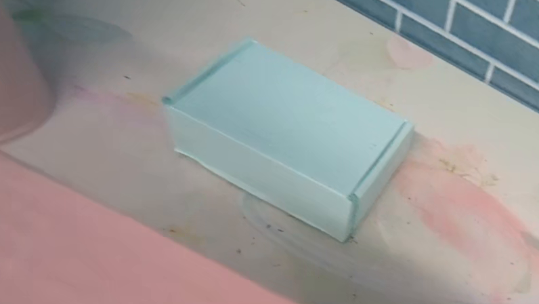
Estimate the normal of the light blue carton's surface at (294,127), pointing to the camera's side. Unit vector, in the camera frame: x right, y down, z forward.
x=-0.03, y=-0.72, z=-0.69
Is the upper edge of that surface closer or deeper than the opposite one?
Deeper.
